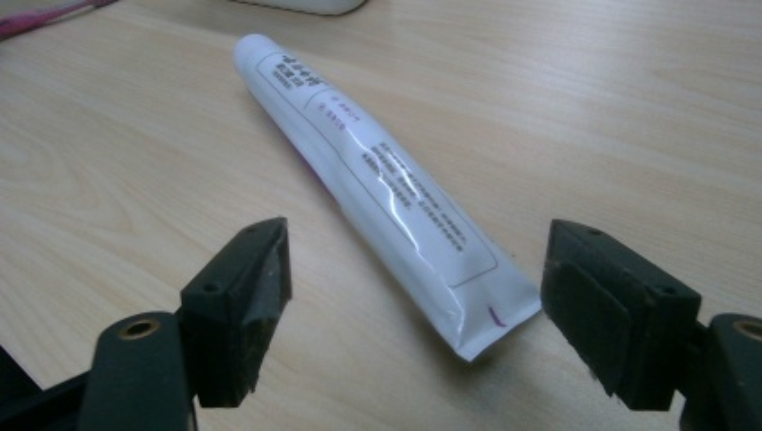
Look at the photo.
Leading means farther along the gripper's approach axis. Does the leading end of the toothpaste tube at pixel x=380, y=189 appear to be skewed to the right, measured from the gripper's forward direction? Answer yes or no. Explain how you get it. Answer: Ends: upper x=244, y=37; lower x=510, y=334
Axis, lower to upper (right, down, forward): (-0.57, -0.67, 0.48)
Fingers: (-0.01, -0.31, 0.95)
Result: No
